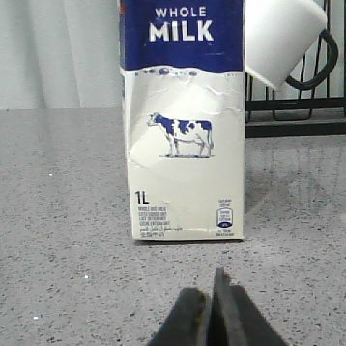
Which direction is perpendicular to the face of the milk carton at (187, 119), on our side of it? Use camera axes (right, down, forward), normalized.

x=-0.15, y=0.30, z=-0.94

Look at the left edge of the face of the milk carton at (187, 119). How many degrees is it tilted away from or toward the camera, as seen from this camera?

Away from the camera by 7 degrees.

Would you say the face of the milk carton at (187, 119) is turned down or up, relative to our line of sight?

Down.

